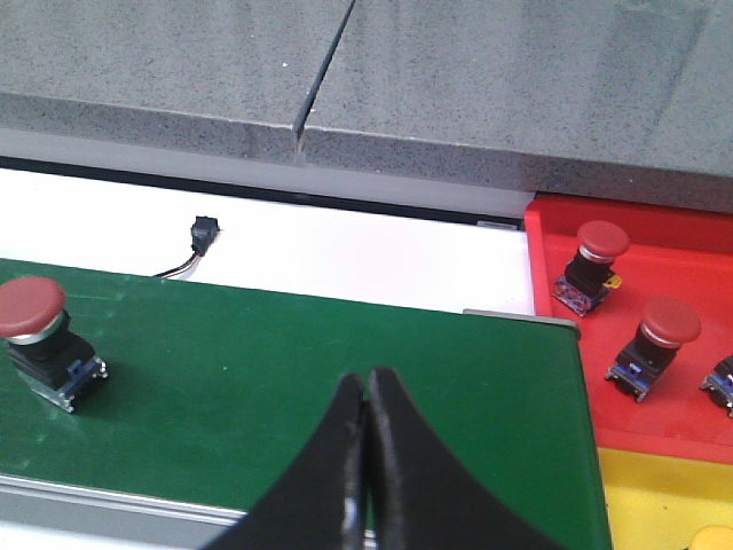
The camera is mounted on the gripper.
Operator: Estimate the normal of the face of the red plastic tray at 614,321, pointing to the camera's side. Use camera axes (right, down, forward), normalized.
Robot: [0.04, -0.68, -0.73]
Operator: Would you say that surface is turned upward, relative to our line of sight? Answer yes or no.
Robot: yes
